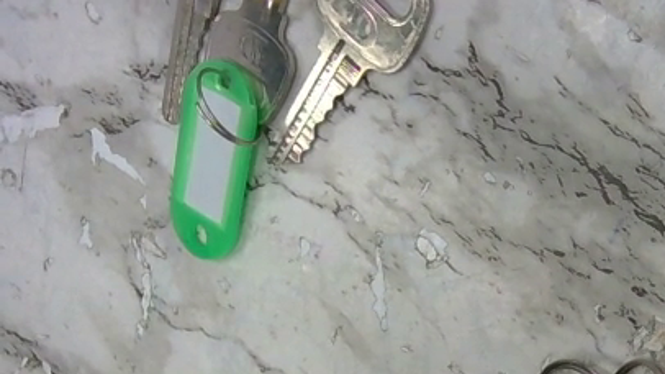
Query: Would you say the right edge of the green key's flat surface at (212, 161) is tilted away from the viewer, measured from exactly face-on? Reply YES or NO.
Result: NO
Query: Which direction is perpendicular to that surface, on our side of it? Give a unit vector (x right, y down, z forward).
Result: [-0.61, 0.04, -0.79]
